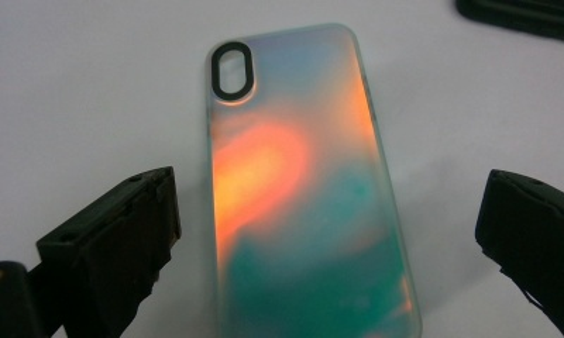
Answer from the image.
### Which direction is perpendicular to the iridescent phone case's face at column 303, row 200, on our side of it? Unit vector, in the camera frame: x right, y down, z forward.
(-0.09, -0.27, -0.96)

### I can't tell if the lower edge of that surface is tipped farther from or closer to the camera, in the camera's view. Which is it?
closer to the camera

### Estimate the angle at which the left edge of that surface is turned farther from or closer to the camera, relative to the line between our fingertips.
farther from the camera by 2 deg

